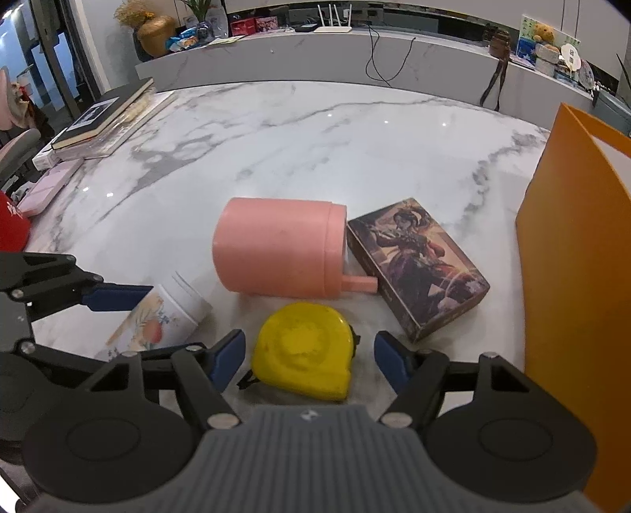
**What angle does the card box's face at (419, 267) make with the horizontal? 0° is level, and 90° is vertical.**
1 degree.

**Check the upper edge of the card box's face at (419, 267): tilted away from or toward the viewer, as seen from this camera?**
Away.

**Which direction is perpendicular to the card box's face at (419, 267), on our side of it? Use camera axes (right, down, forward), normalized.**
(-0.09, -0.61, -0.79)

